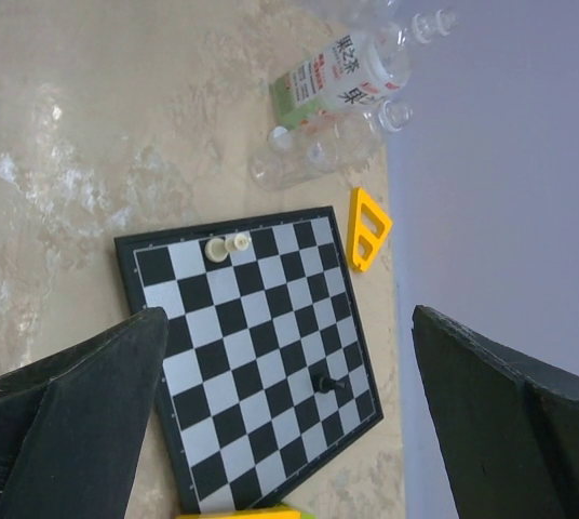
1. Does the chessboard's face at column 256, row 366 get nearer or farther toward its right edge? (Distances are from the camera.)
Farther
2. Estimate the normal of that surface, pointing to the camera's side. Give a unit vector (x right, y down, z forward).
[0.67, -0.16, -0.73]
